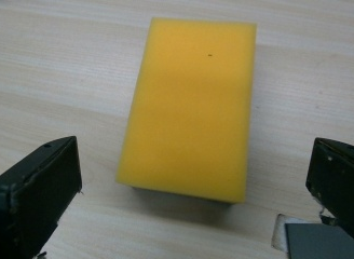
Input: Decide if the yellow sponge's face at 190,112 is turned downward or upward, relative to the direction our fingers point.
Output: Upward
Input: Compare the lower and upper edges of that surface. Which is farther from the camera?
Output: The upper edge
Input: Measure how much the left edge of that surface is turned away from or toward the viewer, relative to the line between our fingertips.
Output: Away from the viewer by 7°
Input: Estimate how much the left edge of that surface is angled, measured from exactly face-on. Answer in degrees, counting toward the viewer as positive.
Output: -2
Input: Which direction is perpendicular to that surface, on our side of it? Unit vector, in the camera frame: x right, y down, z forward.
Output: x=-0.09, y=-0.29, z=-0.95
